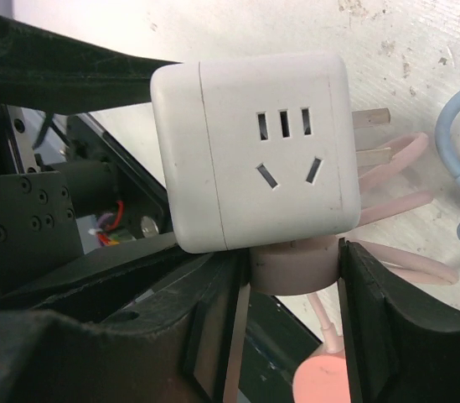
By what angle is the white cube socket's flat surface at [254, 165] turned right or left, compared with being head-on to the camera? 1° left
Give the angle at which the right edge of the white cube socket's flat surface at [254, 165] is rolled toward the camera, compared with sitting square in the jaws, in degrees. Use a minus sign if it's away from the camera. -5
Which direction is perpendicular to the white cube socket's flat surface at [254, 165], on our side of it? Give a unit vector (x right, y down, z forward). [-0.09, 0.12, -0.99]
